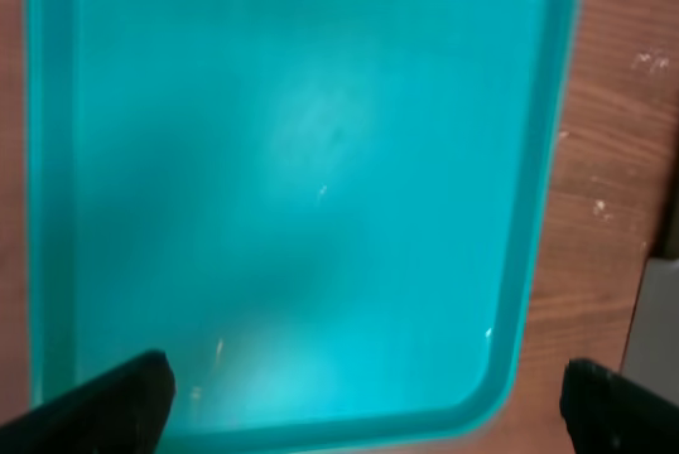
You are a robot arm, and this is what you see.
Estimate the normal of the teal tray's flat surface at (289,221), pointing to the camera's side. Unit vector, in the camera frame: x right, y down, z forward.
[0.25, 0.18, -0.95]
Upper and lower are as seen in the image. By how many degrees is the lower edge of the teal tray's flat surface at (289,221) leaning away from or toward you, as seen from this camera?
away from me by 9 deg
